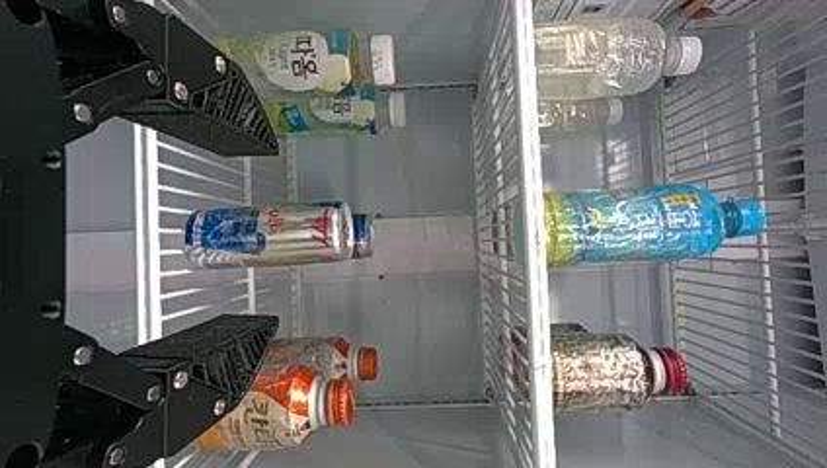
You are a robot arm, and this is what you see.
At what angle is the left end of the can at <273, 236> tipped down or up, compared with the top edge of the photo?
down by 4°
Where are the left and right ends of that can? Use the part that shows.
<185, 242> and <351, 231>
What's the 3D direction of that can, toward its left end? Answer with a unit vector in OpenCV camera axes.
(-1.00, 0.07, 0.03)
